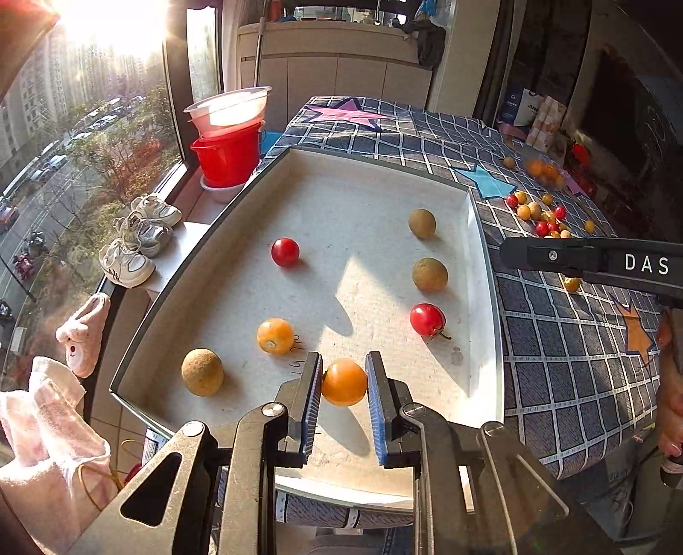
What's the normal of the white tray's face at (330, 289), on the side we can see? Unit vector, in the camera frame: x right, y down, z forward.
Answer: x=0.09, y=-0.63, z=-0.77
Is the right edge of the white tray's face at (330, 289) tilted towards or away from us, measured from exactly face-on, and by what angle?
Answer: 4° away
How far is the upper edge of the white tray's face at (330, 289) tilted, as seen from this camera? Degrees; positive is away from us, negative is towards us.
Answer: 37
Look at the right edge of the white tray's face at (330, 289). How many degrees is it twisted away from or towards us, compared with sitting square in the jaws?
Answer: 5° away
